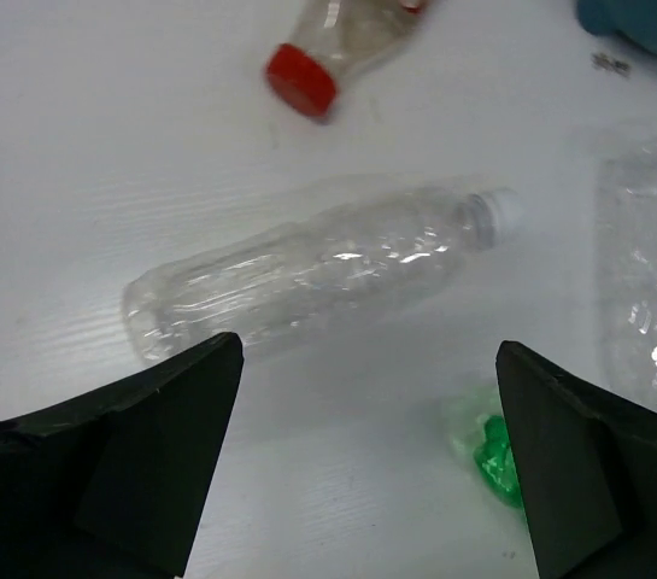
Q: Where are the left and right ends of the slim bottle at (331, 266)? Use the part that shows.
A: (126, 331) and (522, 206)
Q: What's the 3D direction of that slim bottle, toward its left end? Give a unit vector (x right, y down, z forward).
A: [-0.95, 0.31, -0.09]
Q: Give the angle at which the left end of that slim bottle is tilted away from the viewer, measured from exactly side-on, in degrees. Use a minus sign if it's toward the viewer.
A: -7
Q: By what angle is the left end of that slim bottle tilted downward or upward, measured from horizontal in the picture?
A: 18 degrees down
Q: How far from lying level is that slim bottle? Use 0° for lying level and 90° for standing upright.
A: 0 degrees
